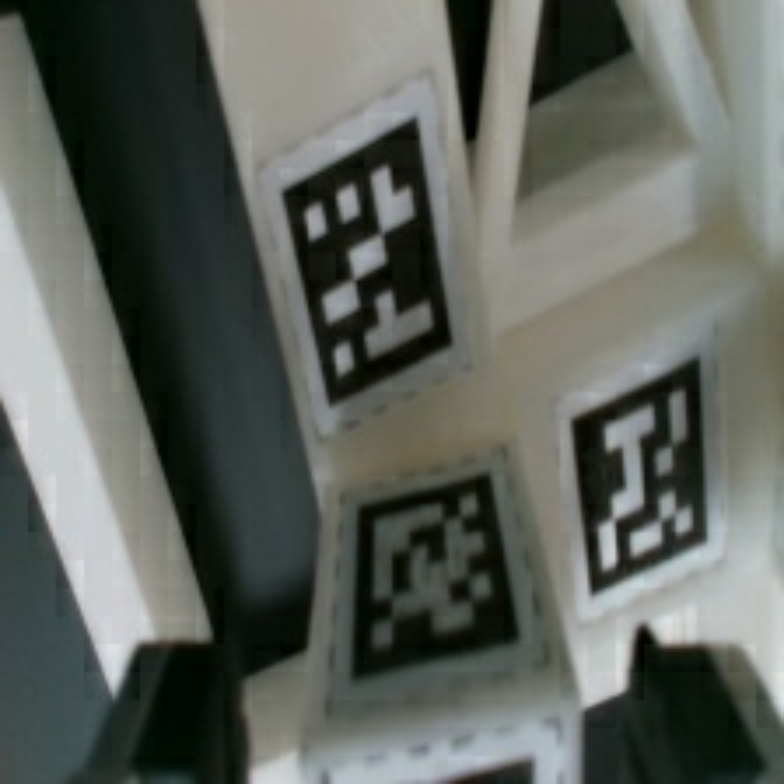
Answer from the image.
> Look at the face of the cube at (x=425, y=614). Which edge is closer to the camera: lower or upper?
lower
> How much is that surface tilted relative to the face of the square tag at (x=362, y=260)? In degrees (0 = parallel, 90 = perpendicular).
89°
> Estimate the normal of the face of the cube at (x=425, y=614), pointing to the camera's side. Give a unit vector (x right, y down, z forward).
x=-0.16, y=-0.87, z=-0.46
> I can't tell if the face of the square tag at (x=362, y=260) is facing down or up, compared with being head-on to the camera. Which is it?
down
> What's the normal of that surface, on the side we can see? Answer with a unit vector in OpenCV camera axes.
x=0.03, y=0.44, z=-0.90
